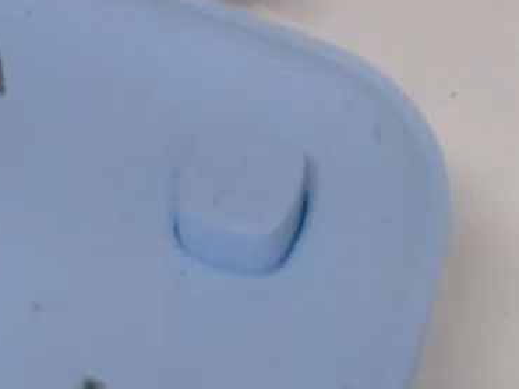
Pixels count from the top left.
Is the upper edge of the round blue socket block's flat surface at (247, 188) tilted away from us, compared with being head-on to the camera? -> yes
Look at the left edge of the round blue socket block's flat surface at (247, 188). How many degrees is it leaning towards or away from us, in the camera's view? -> 1° towards us
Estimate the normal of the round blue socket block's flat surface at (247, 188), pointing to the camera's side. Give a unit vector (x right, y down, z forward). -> (0.02, -0.78, -0.63)
